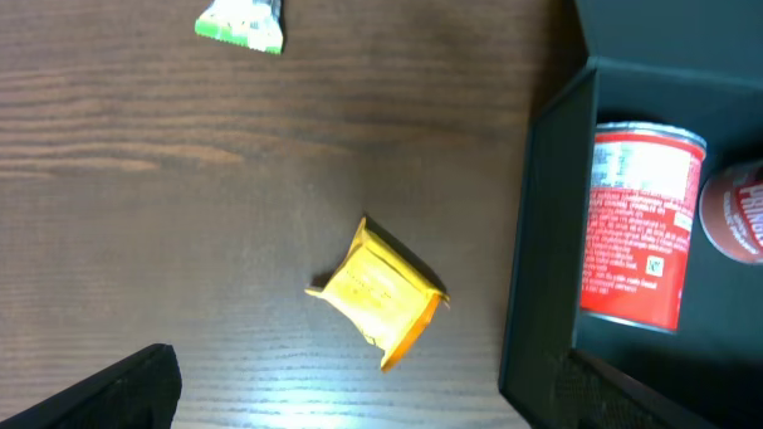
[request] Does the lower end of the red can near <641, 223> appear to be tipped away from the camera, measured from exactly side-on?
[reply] No
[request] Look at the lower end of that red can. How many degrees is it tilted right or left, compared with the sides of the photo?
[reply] Left by 5°
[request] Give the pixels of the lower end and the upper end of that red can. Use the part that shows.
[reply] <632, 324> and <650, 120>
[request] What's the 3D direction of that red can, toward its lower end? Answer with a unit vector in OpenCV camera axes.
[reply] x=-0.17, y=0.97, z=-0.16
